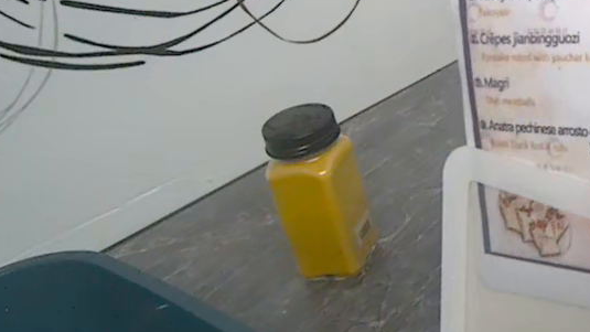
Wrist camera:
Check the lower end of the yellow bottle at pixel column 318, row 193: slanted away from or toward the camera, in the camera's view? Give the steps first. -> Ends: lower column 341, row 279; upper column 294, row 107
Axis, upper to lower (right, down, forward): x=0.25, y=0.87, z=0.44
Result: Away from the camera
